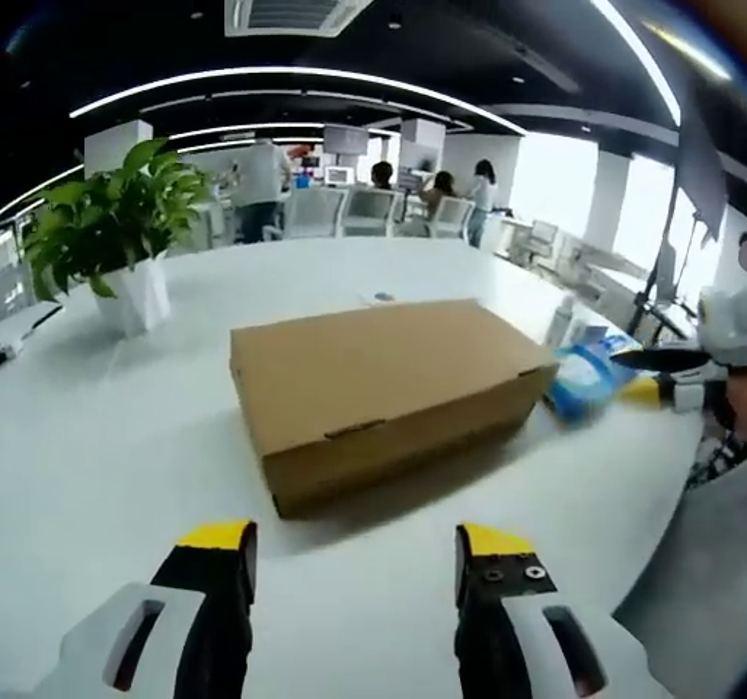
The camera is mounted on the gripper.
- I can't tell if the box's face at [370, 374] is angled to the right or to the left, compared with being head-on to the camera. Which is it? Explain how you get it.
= Normal (right, down, forward): x=0.10, y=-0.83, z=-0.54
Result: Right
